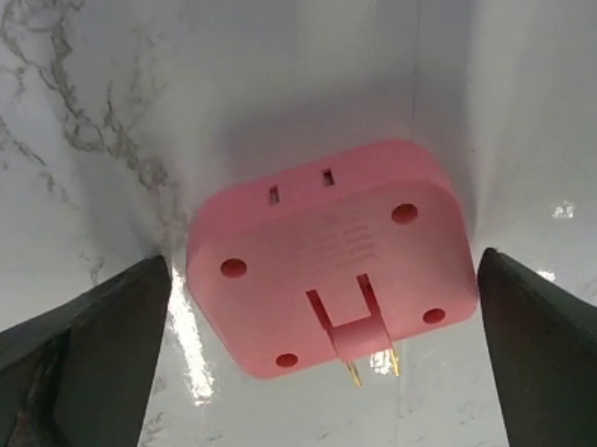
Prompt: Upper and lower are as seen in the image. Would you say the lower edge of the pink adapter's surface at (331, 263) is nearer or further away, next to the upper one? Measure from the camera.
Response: Further away.

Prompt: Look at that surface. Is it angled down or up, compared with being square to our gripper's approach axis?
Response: Up.

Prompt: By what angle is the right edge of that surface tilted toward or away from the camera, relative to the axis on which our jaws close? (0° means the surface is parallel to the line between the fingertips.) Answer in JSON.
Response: {"direction": "away", "degrees": 6}

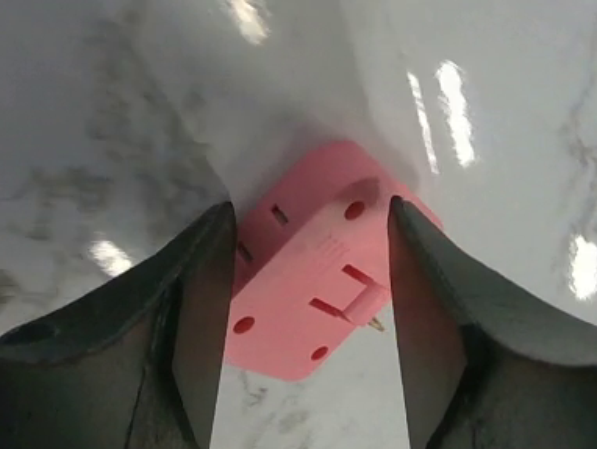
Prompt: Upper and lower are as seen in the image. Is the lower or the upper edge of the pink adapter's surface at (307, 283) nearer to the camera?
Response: The upper edge.

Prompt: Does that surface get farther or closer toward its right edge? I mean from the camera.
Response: Farther.

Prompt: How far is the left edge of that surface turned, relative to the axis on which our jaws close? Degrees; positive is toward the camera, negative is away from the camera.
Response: 30

